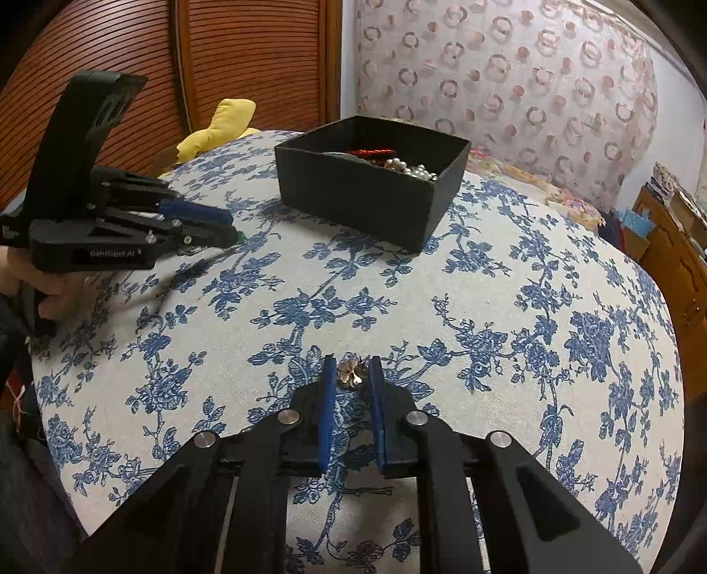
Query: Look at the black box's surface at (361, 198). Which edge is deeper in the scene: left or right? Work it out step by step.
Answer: Normal (right, down, forward): x=-0.52, y=0.64, z=-0.56
Result: Left.
